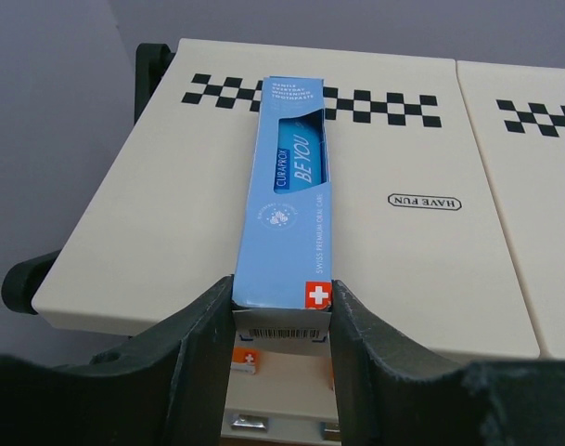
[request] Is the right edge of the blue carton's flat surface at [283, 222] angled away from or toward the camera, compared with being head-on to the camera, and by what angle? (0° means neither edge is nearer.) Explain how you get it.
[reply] Normal (right, down, forward): (-0.01, -0.64, -0.77)
Result: 0°.
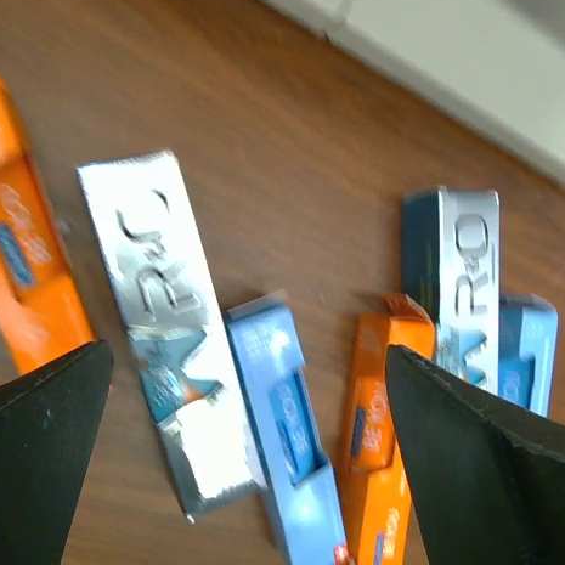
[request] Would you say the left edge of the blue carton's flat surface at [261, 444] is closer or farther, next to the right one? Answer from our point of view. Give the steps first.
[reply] Normal (right, down, forward): (0.32, 0.06, -0.95)
Result: Closer.
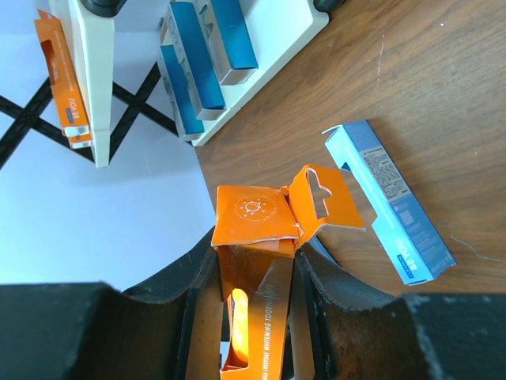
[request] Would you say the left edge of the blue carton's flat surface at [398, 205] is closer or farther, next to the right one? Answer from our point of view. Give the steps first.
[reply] Normal (right, down, forward): (0.30, -0.41, -0.86)
Result: Closer.
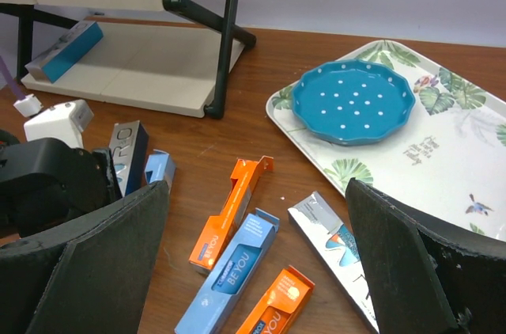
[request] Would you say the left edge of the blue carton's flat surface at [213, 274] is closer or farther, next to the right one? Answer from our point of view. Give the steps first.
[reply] Normal (right, down, forward): (-0.12, -0.55, -0.83)
Result: Farther.
